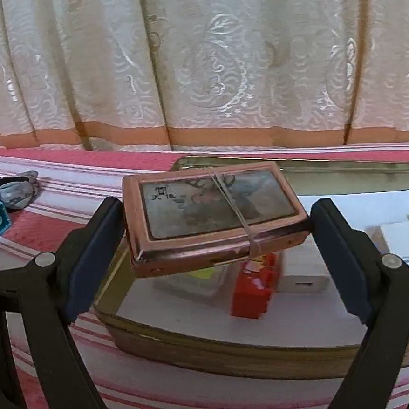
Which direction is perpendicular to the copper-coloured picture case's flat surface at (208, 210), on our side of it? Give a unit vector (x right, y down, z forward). x=0.10, y=-0.59, z=-0.80
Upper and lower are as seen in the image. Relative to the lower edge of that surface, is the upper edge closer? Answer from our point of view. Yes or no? no
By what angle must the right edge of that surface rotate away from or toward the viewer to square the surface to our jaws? turn it 7 degrees toward the viewer
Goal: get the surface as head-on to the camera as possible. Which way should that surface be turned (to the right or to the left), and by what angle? turn it 8 degrees to the left
